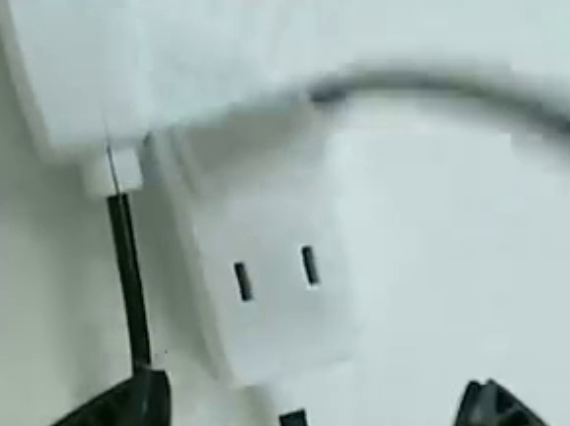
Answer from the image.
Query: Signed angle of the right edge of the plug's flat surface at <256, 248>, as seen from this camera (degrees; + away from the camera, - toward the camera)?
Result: 12
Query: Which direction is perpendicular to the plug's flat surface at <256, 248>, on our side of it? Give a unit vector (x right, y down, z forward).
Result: x=0.25, y=-0.07, z=-0.97
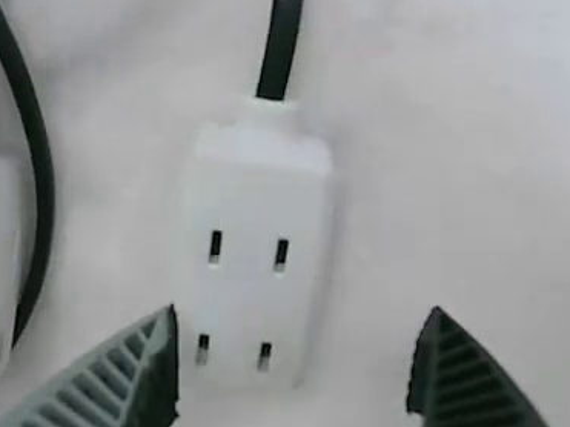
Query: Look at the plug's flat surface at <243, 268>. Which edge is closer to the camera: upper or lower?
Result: upper
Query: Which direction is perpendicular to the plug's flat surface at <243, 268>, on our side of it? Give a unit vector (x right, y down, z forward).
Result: x=0.04, y=0.31, z=-0.95
